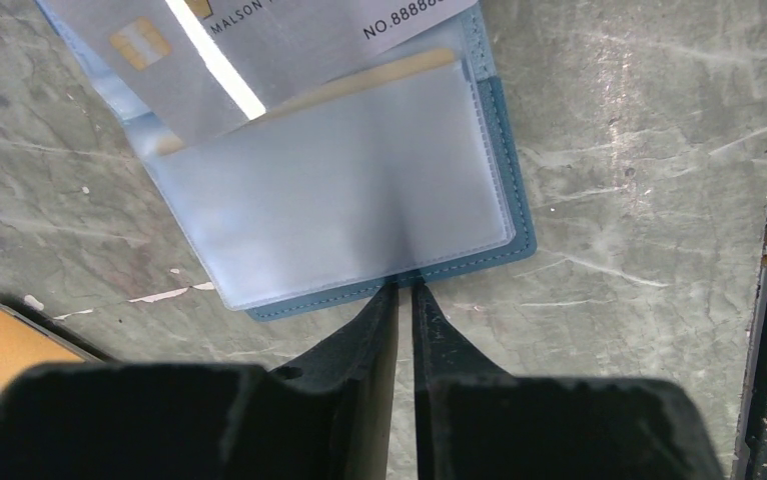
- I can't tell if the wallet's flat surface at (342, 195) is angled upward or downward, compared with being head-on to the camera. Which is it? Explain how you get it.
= Normal (right, down, forward): x=-0.11, y=0.46, z=-0.88
Result: Down.
